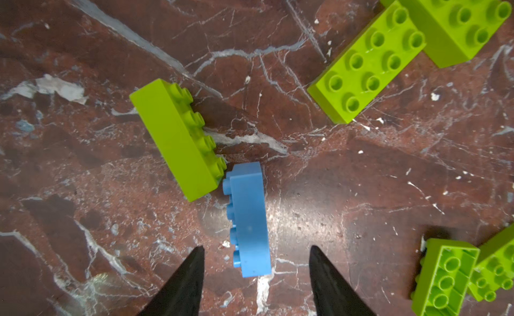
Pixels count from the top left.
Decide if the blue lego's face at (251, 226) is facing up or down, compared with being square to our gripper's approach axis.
Up.

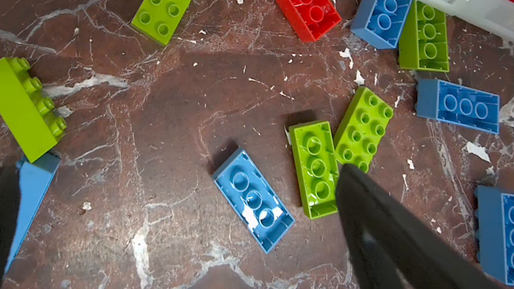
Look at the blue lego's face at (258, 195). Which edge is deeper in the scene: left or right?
The right edge.

